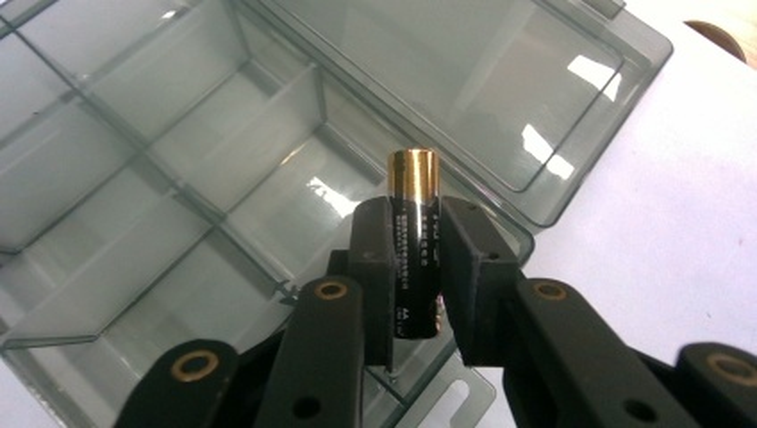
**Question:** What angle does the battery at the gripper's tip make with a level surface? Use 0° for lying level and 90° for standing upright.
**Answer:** 8 degrees

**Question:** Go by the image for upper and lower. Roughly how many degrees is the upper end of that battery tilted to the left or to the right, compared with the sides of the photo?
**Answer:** left by 2 degrees

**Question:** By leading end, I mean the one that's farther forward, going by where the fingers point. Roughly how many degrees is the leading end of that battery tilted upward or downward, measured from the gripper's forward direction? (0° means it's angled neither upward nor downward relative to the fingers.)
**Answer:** up by 65 degrees

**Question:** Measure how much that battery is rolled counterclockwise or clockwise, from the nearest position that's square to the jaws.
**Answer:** CCW by 1 degree

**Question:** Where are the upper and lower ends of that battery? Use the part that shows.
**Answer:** (414, 148) and (419, 338)

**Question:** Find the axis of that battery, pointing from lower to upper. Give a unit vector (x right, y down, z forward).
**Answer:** x=-0.01, y=-0.99, z=0.12

